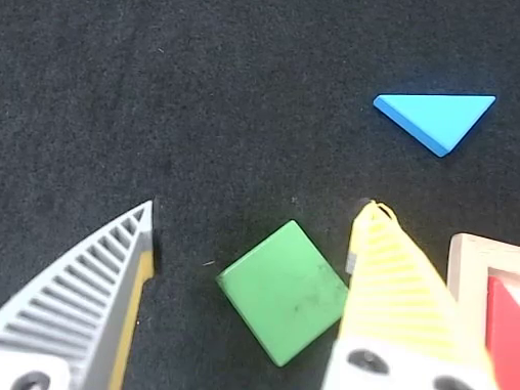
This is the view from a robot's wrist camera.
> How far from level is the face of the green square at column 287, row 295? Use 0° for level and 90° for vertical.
2 deg.
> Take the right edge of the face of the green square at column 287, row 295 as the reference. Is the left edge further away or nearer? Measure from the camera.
Nearer.
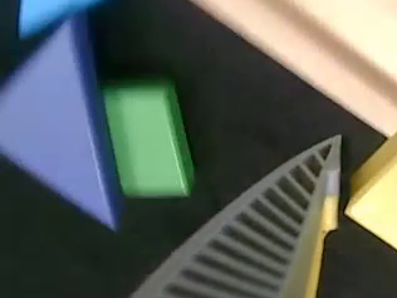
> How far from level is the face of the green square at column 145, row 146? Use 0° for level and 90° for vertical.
1 deg.
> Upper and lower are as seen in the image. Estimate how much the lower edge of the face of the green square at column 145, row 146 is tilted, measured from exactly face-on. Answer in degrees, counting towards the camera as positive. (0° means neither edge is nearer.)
-37
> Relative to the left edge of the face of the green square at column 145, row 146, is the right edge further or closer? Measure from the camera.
Closer.
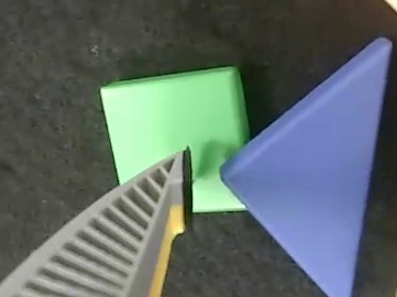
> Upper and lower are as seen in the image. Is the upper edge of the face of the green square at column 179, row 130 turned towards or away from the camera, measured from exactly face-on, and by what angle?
16 deg towards.
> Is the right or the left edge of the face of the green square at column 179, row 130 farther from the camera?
Left.
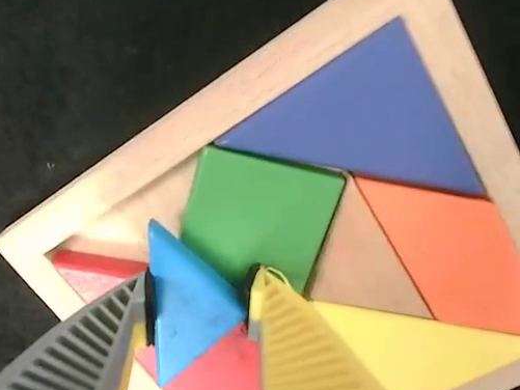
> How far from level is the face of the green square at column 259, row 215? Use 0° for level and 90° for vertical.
1 deg.
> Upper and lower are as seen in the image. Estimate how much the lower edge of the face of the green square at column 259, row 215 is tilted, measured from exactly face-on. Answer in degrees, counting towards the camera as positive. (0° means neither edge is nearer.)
-22
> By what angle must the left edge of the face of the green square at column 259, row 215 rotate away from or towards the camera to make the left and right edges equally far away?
Turn it 7 deg away from the camera.
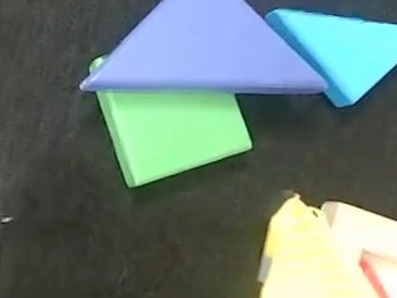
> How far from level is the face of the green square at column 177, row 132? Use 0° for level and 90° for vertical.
1 deg.
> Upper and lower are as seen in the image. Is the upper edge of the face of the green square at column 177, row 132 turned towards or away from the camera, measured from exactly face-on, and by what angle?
6 deg away.
